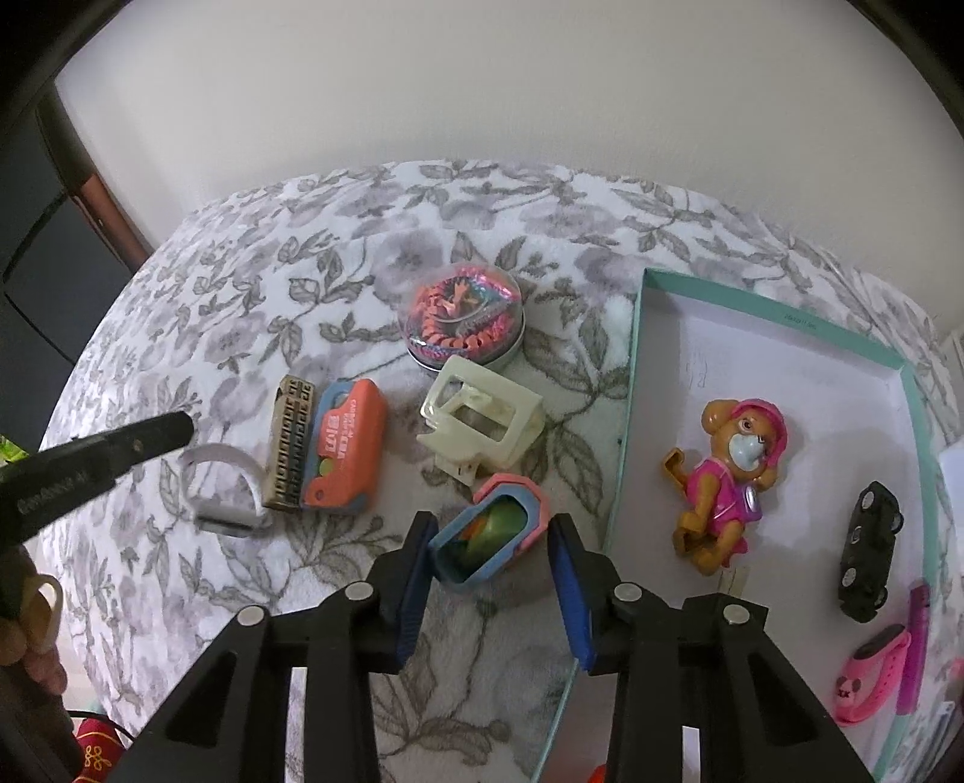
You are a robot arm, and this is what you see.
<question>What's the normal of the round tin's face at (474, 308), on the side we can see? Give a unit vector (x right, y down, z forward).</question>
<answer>(-0.22, -0.29, -0.93)</answer>
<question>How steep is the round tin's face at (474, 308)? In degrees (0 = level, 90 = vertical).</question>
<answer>14°</answer>
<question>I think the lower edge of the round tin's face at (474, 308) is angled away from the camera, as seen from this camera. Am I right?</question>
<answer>no</answer>
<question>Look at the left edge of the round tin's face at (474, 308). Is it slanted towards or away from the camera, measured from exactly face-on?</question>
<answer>away</answer>
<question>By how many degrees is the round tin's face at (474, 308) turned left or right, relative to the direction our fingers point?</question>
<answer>left by 13°</answer>
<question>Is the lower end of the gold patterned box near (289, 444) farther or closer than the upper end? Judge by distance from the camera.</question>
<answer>closer</answer>
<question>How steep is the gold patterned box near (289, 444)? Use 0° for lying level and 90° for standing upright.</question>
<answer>8°</answer>
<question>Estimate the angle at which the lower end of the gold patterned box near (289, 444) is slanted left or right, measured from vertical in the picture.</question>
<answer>left by 7°</answer>
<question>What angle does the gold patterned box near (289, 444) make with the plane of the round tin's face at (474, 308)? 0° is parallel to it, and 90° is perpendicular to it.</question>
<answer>20°</answer>
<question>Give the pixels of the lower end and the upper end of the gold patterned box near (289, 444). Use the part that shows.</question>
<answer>(283, 511) and (300, 377)</answer>
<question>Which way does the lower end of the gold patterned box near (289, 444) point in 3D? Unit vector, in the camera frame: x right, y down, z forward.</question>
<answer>(0.18, 0.75, -0.64)</answer>
